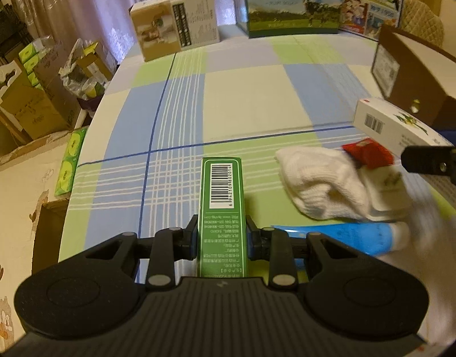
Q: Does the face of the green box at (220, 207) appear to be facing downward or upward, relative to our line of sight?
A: up
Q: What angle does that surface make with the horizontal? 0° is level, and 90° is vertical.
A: 6 degrees
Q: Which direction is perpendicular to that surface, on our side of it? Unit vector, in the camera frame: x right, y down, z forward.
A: x=0.02, y=-0.54, z=-0.84
